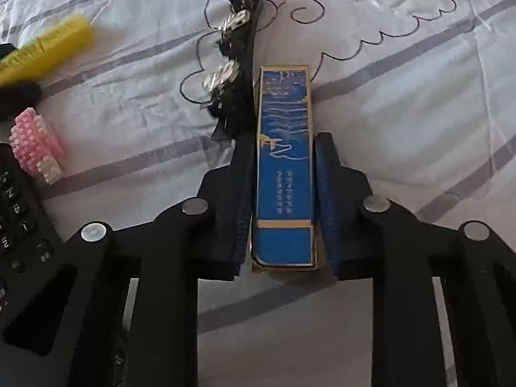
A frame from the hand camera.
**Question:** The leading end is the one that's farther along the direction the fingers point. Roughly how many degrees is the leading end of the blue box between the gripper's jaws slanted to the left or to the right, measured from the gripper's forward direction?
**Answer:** 0°

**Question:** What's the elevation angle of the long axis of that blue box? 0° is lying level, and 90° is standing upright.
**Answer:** 0°

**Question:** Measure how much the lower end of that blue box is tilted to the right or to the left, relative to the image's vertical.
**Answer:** 0°

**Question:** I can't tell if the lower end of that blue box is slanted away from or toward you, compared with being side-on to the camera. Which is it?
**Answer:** toward

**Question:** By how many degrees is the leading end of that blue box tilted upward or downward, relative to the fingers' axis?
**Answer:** 35° up

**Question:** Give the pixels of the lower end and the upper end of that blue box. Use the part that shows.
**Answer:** (285, 268) and (285, 66)

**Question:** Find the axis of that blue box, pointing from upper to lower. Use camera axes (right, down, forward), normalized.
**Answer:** x=-0.04, y=0.95, z=-0.30

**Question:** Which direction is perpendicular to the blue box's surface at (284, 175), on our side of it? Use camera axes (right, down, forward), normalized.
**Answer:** x=-0.05, y=-0.30, z=-0.95

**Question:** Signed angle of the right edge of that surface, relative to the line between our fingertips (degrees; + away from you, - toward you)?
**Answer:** 0

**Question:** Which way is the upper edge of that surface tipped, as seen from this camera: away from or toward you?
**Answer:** away

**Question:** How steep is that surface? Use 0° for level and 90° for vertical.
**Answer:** 2°

